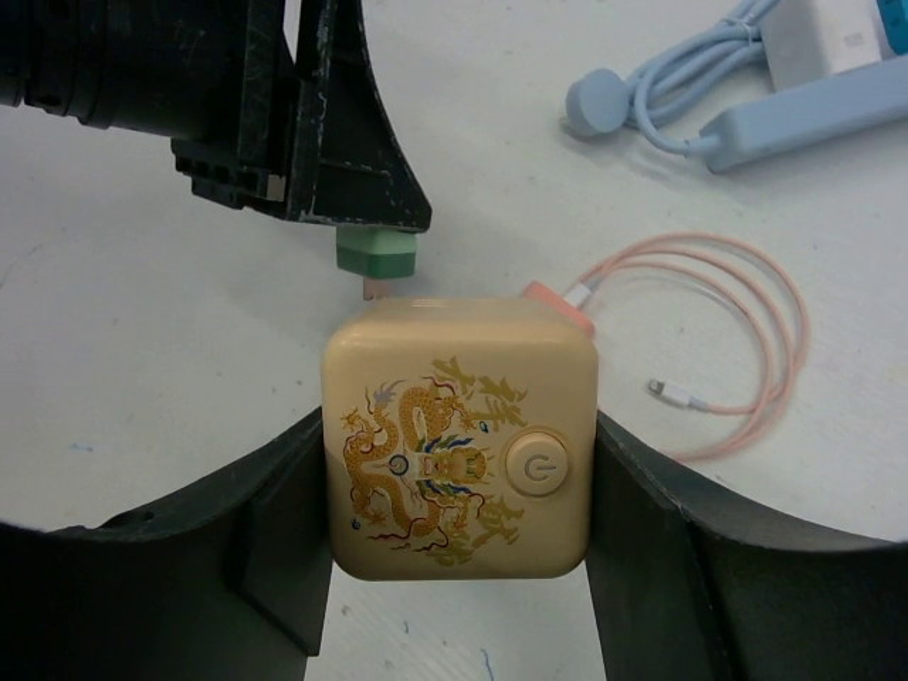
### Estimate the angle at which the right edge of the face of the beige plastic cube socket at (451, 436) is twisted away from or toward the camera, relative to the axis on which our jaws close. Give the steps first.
Normal (right, down, forward): x=0.01, y=0.08, z=-1.00
Line between the fingertips: x=1.00, y=0.00, z=-0.02
Result: away by 2 deg

